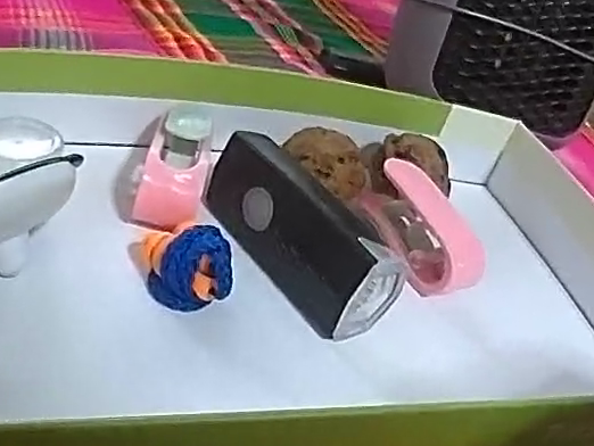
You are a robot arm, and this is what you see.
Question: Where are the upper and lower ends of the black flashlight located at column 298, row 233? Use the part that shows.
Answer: column 218, row 144 and column 375, row 324

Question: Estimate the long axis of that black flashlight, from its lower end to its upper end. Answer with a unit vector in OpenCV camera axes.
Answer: x=-0.56, y=-0.65, z=0.51

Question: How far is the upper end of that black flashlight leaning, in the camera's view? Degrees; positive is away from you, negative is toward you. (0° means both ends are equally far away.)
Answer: 31

